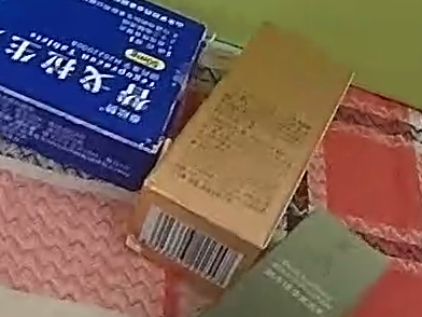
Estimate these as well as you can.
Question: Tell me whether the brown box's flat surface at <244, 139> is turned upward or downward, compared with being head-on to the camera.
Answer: up

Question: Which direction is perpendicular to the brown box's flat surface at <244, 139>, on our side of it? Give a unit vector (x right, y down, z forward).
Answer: x=0.30, y=-0.64, z=-0.70

